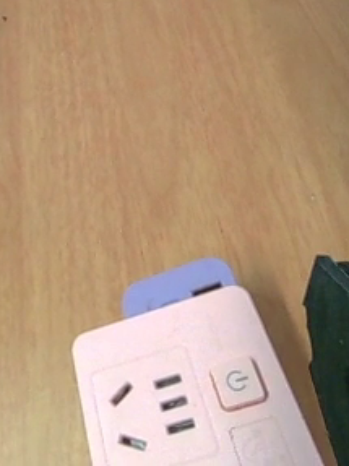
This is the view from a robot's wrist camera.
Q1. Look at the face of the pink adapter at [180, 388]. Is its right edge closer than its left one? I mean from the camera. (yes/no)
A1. yes

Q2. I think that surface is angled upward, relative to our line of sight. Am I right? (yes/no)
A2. yes

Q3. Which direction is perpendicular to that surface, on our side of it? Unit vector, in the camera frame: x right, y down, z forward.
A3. [-0.22, -0.53, -0.82]

